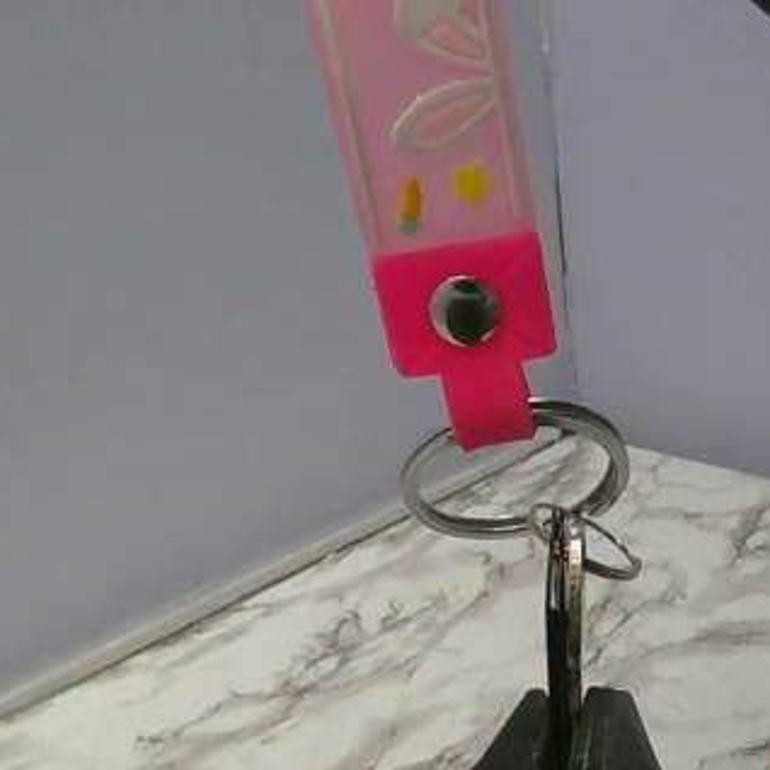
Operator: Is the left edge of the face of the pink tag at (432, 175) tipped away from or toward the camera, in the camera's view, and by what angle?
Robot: Away by 4 degrees
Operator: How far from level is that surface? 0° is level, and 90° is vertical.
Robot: 87 degrees
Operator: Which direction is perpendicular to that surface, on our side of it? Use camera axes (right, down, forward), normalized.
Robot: x=-0.11, y=0.26, z=-0.96
